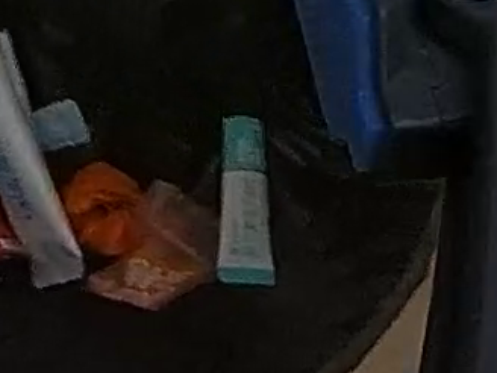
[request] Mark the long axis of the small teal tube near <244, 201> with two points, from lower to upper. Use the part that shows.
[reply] <244, 288> and <243, 114>
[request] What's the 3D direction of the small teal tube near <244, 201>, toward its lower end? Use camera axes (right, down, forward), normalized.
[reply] x=0.03, y=0.88, z=-0.47
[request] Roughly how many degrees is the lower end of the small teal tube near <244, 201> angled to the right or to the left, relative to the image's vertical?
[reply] 0°
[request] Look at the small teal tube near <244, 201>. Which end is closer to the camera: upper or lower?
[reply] Lower
